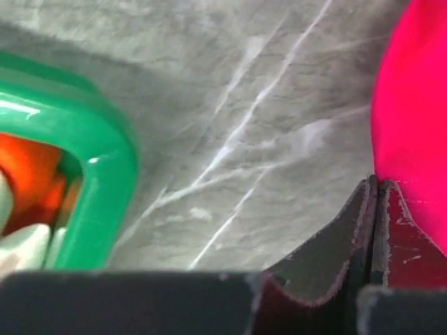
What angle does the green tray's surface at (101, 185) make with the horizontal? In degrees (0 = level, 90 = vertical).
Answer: 4°
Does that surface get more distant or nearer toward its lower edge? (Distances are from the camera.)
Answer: More distant
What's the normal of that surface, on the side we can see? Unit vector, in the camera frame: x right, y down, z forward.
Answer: [0.14, 0.49, -0.86]
